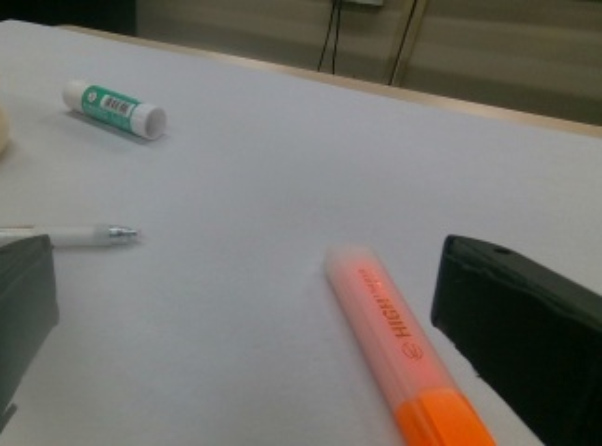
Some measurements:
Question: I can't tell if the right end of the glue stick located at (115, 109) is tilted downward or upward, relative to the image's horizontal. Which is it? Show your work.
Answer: Ends: right (164, 127); left (63, 90)
Result: Down

